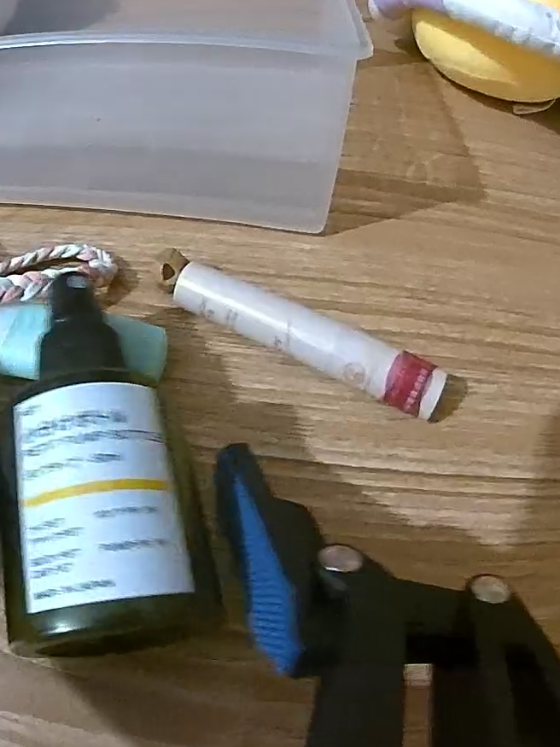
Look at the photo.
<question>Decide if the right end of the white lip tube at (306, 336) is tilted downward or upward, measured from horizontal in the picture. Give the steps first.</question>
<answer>Ends: right (449, 407); left (159, 269)
Result: down</answer>
